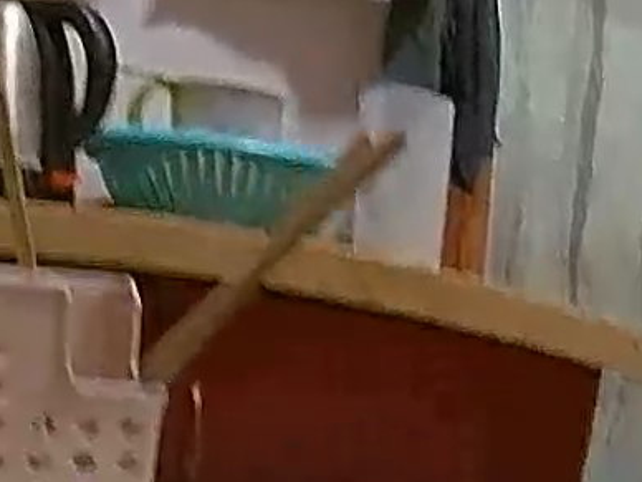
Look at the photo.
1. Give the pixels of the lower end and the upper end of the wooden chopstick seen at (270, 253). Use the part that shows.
(147, 381) and (394, 128)
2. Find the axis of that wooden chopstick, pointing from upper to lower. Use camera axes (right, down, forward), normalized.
x=-0.70, y=0.72, z=-0.02
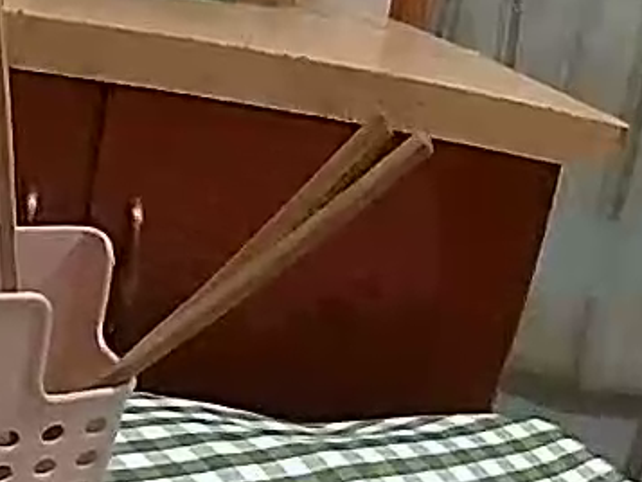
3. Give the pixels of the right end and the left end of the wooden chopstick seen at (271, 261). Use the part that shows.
(430, 139) and (105, 378)
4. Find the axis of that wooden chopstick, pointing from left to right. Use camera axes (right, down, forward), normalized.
x=0.81, y=-0.57, z=-0.12
